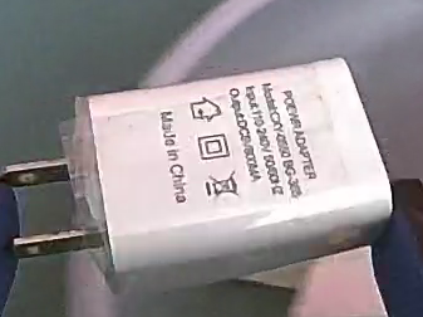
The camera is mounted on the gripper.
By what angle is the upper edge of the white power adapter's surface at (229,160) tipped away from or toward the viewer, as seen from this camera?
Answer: 26° away from the viewer
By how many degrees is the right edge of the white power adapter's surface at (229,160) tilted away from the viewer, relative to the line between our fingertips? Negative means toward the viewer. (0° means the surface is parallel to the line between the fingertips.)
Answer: 1
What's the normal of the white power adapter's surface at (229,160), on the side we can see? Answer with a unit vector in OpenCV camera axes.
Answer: [0.05, -0.43, -0.90]
